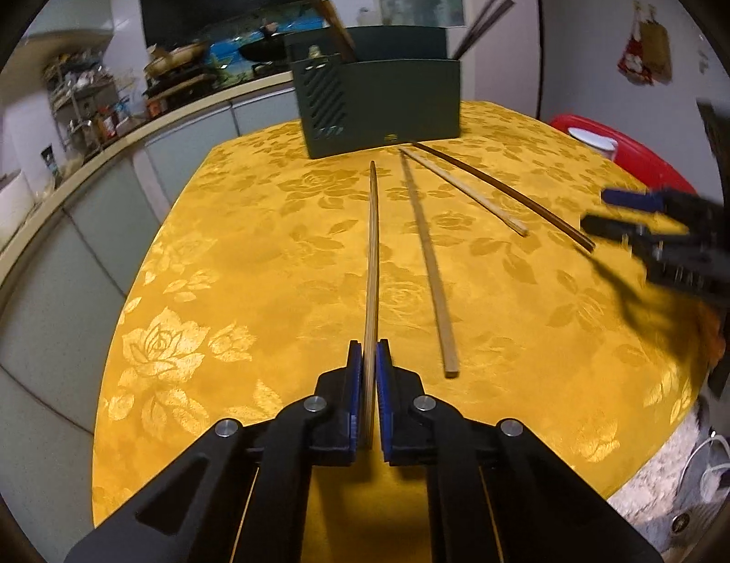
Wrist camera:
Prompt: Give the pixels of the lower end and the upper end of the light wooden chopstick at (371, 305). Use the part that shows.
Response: (367, 449) and (375, 161)

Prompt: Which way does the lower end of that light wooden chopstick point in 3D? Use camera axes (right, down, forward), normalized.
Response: x=-0.04, y=0.71, z=-0.70

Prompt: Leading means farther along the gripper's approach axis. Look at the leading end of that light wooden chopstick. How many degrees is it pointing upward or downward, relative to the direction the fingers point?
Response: upward by 30°

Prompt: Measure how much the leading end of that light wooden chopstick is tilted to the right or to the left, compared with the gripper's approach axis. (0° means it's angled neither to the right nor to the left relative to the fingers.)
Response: to the right by 3°

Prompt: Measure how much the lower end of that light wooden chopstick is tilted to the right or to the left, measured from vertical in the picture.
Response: to the left by 2°

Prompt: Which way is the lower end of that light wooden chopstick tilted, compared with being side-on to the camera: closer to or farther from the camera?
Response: closer to the camera

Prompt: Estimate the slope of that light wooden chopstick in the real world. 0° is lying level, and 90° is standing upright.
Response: 1°

